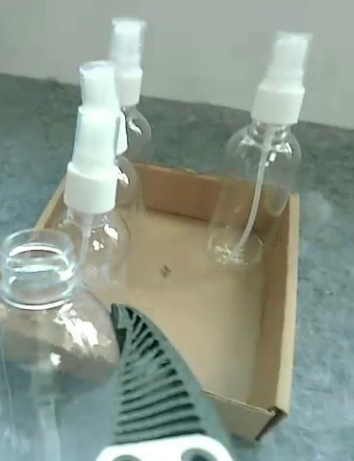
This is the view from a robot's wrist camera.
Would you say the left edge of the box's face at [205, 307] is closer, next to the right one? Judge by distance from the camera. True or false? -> True
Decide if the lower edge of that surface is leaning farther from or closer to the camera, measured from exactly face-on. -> Closer
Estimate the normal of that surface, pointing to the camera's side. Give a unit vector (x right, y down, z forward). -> (0.12, -0.69, -0.72)
